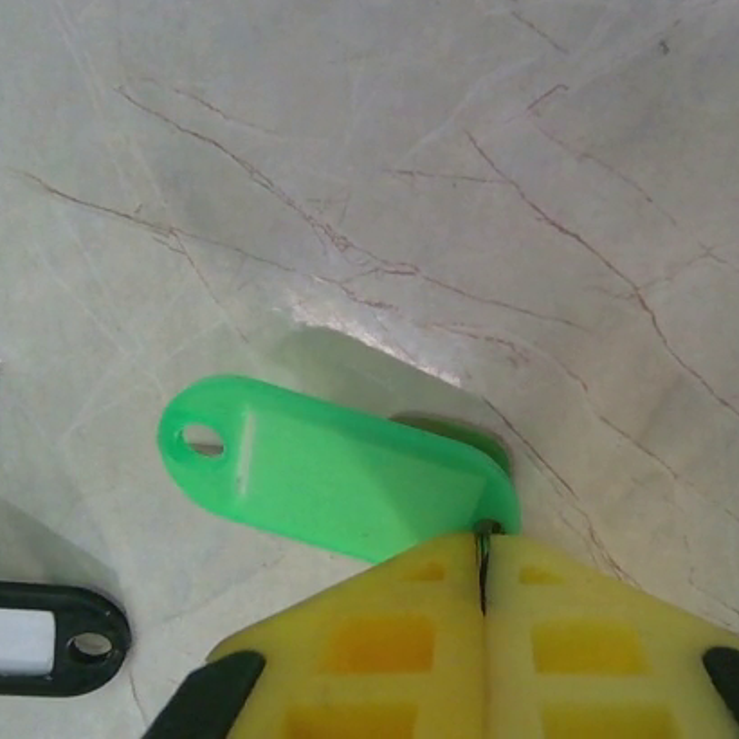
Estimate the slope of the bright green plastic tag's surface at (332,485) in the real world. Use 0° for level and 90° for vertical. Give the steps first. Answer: Normal (right, down, forward): [-0.31, 0.34, -0.89]
Up: [-0.40, 0.30, -0.86]
Result: 6°
